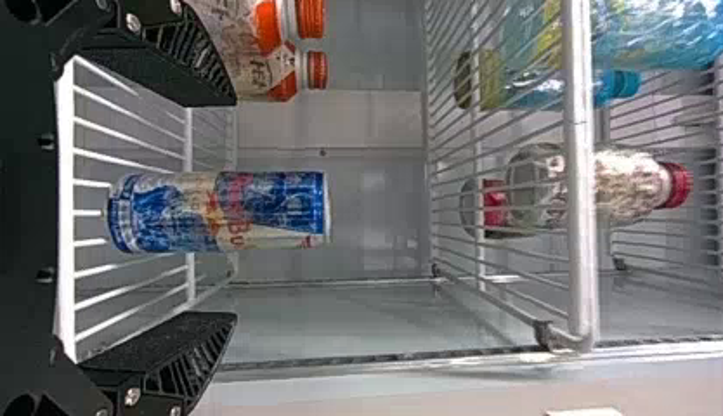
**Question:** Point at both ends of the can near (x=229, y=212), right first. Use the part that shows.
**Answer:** (x=329, y=207) and (x=109, y=218)

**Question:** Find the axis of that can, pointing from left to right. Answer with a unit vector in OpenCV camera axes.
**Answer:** (1.00, -0.05, 0.07)

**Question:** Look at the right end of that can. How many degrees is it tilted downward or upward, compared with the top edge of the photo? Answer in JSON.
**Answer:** {"direction": "up", "degrees": 3}

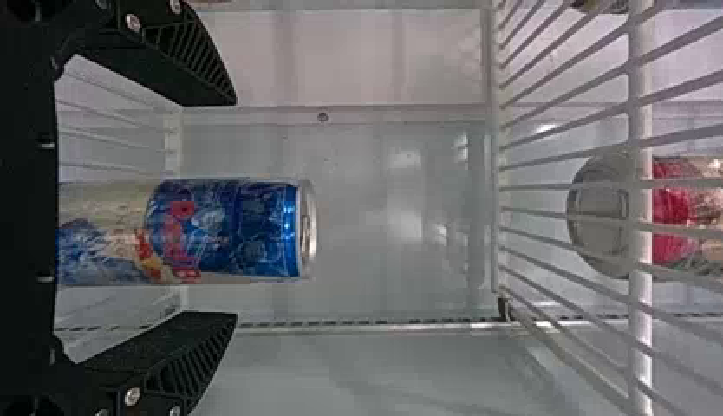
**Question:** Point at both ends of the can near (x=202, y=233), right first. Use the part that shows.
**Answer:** (x=316, y=237) and (x=56, y=229)

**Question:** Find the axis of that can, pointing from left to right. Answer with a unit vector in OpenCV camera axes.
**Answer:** (1.00, 0.03, -0.04)

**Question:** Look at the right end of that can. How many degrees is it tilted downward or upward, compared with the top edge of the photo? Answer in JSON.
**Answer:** {"direction": "down", "degrees": 2}

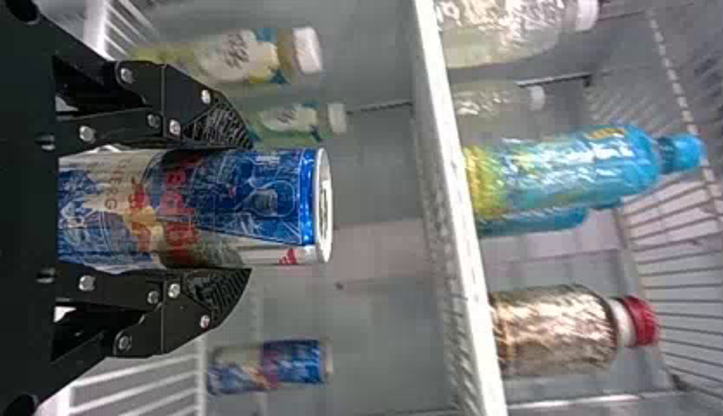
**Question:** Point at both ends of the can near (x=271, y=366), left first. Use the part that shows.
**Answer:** (x=207, y=375) and (x=331, y=357)

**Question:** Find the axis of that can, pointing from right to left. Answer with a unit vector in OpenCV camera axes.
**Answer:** (-0.98, 0.18, 0.12)

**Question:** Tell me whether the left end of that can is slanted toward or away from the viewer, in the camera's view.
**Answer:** away

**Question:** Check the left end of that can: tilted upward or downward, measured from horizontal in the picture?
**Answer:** down

